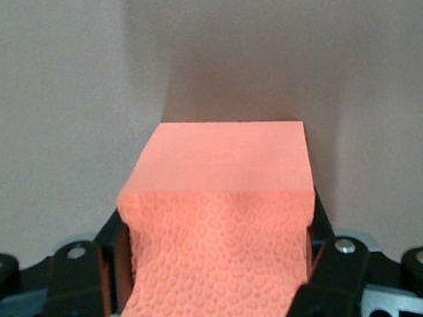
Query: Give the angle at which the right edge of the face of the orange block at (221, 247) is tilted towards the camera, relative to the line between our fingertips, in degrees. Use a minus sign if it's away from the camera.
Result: 3
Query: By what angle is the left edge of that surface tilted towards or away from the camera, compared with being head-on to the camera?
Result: 7° away
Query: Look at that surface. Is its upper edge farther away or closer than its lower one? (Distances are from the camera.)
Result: closer
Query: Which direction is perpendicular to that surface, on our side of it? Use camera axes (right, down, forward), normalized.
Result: (-0.14, 0.32, -0.94)
